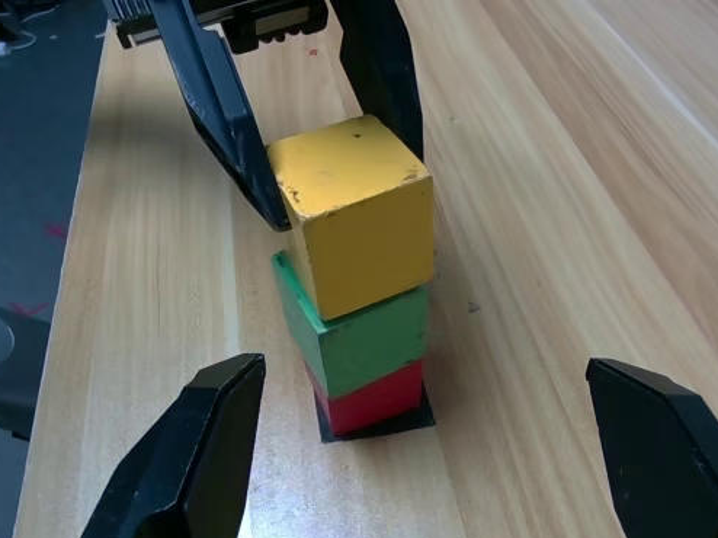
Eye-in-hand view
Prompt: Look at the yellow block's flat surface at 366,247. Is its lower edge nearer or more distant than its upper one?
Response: More distant

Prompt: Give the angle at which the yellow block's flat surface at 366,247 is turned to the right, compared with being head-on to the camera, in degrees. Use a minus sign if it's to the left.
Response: 26

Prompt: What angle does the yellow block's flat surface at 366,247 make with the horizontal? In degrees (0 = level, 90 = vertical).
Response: 80°

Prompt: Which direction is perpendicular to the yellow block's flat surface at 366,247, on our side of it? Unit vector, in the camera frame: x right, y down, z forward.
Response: (0.38, 0.50, -0.78)

